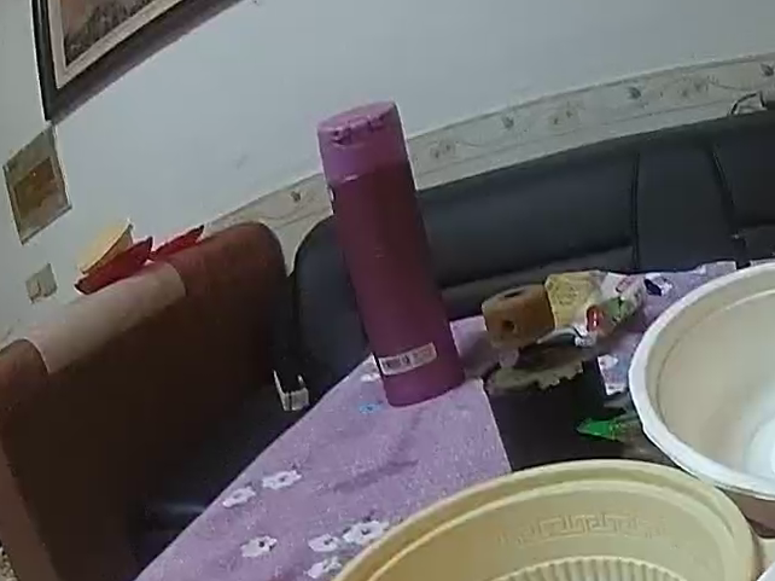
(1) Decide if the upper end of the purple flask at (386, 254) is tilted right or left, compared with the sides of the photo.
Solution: left
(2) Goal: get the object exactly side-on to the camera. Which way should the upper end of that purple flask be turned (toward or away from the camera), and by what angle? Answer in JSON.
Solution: {"turn": "away", "degrees": 4}
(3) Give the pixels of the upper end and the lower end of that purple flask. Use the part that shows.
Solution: (355, 108) and (427, 399)
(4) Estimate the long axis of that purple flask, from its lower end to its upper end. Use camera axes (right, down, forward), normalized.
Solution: x=-0.29, y=-0.95, z=-0.11
